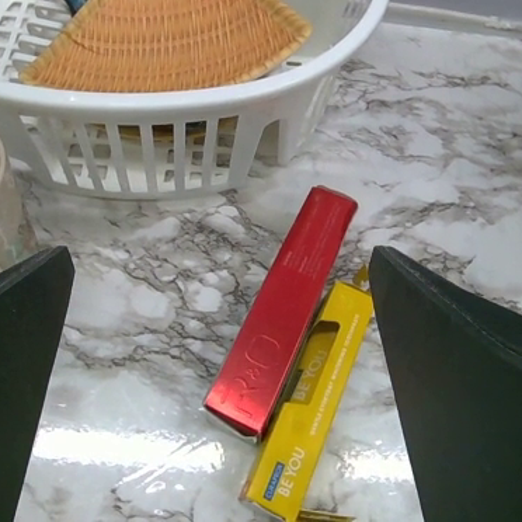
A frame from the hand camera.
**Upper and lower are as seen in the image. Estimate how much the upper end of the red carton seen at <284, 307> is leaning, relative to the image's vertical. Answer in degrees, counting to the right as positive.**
25

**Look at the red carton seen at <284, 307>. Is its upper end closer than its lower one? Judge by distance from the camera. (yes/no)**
no

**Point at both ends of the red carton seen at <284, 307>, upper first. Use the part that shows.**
<338, 193> and <227, 428>

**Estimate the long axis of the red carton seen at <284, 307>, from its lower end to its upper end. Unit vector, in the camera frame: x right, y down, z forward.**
x=0.42, y=-0.82, z=0.39

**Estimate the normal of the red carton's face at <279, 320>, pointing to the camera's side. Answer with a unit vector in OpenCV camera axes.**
x=0.09, y=-0.39, z=-0.91

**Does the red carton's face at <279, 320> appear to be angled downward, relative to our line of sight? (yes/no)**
no

